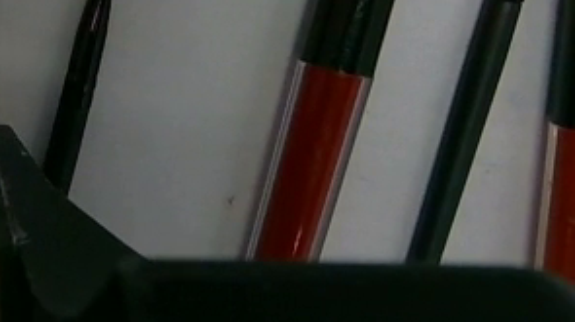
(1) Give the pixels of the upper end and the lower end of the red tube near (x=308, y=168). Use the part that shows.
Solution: (x=334, y=70) and (x=280, y=268)
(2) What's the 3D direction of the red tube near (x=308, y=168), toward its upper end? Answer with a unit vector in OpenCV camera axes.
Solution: [0.26, -0.94, -0.23]
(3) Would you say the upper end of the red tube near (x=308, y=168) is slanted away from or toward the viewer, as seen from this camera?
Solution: Toward
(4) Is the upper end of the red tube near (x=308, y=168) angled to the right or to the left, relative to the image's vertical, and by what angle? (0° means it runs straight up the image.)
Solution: Right by 15 deg
